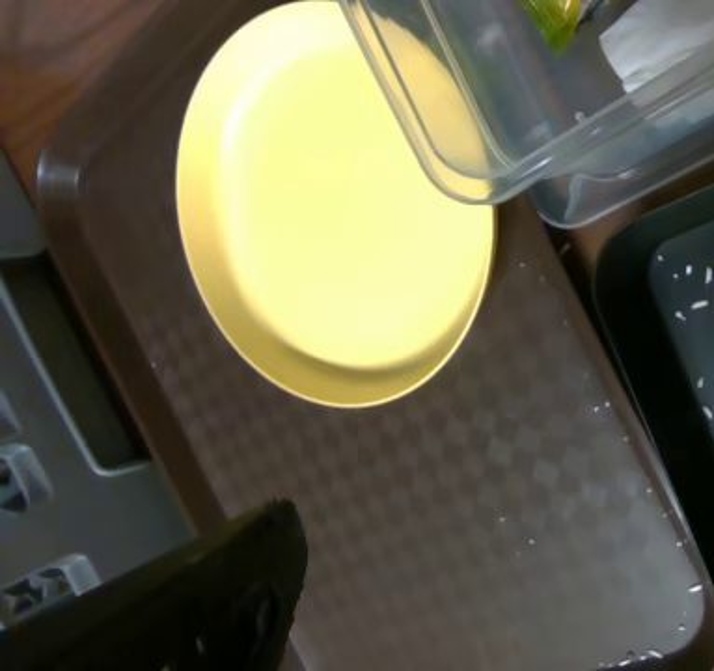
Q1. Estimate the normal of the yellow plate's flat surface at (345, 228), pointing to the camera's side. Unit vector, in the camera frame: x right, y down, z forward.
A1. [-0.65, 0.19, -0.74]

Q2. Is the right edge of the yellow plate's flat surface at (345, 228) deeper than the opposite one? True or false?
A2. false

